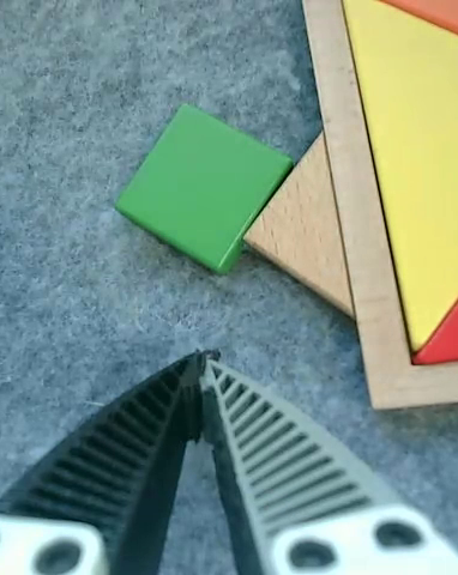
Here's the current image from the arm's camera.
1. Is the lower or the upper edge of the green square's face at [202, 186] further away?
Upper
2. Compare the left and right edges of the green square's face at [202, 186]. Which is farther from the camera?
Left
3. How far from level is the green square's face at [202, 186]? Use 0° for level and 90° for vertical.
3°
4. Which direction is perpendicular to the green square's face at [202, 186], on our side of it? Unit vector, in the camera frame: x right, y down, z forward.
x=-0.20, y=-0.18, z=-0.96
